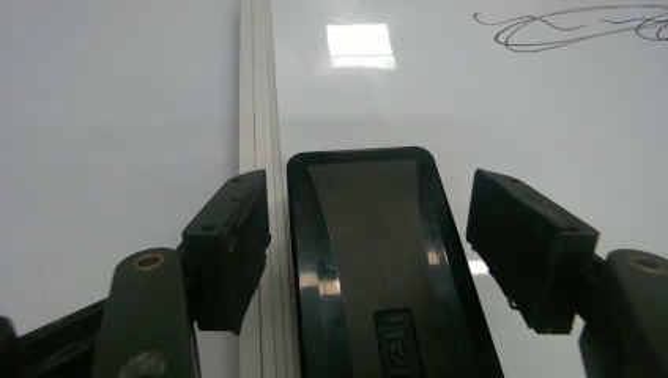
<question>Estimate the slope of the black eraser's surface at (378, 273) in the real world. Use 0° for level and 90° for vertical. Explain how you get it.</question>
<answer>Normal (right, down, forward): (0.06, -0.51, -0.86)
Up: (0.05, -0.50, -0.87)
Result: 1 deg</answer>
